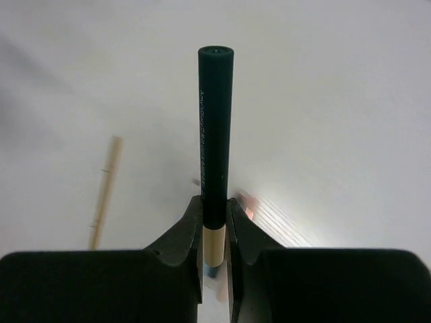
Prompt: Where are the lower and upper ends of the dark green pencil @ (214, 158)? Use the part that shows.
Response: (214, 268) and (215, 46)

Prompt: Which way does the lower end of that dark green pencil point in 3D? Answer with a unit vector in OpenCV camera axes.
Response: x=0.00, y=0.82, z=0.57

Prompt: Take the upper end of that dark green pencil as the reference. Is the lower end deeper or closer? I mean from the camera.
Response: Deeper.

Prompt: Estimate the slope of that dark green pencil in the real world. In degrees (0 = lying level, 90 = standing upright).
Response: 42°.

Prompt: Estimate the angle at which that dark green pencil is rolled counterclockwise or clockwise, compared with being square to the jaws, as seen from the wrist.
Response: 1° clockwise.

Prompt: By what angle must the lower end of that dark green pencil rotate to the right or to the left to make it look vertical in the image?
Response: 0°.

